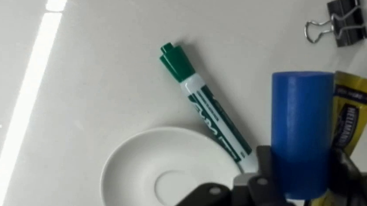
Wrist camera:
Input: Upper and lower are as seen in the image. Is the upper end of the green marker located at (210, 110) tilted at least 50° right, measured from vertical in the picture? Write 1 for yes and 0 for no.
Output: 0
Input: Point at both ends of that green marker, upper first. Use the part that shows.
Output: (165, 44) and (254, 173)
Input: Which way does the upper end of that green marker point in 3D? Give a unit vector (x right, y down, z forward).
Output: [-0.57, -0.82, -0.05]
